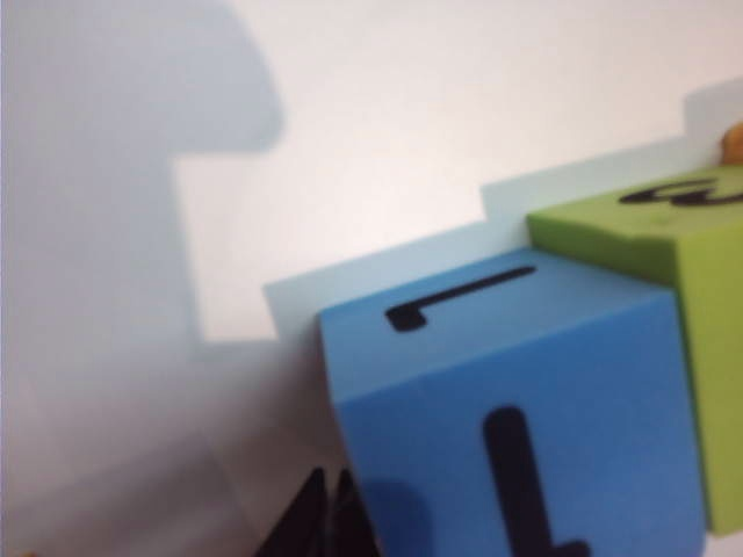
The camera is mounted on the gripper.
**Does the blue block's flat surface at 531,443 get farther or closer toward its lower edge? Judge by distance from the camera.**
Farther.

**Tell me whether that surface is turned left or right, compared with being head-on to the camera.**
Right.

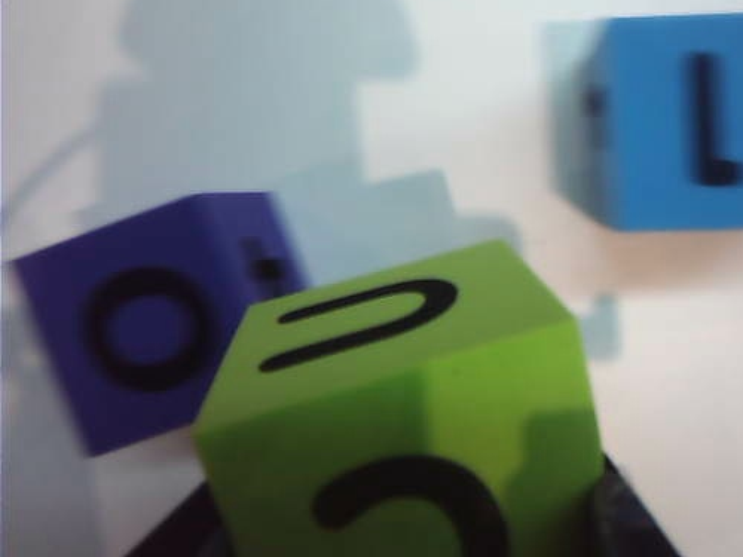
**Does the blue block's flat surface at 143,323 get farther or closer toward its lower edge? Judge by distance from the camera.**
Farther.

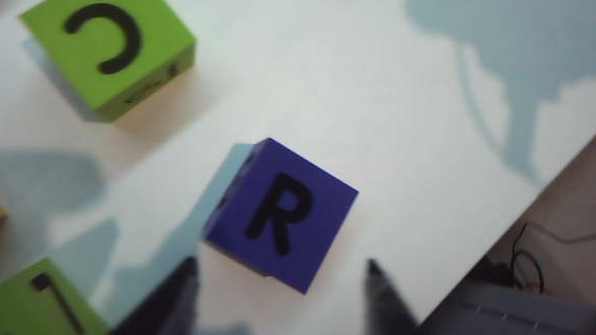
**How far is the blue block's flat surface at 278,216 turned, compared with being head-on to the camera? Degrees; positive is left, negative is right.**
-10

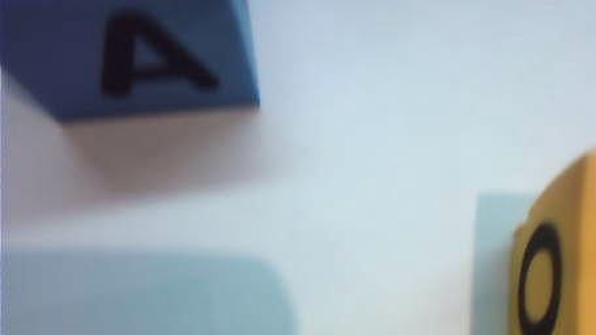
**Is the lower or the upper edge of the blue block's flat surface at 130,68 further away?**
Lower.

